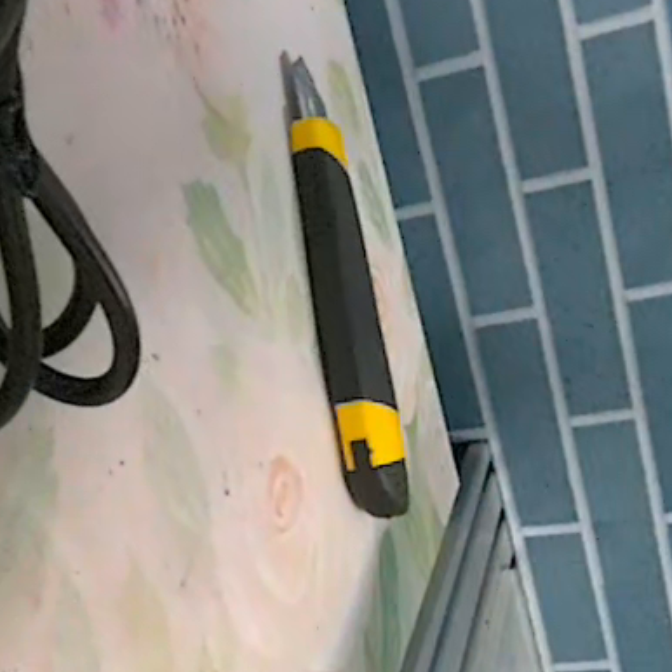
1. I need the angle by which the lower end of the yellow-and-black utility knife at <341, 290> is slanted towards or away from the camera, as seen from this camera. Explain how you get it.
Ends: lower <382, 519>; upper <298, 52>
Axis, upper to lower (right, down, forward): x=0.19, y=0.98, z=-0.04
Result: towards the camera by 4 deg
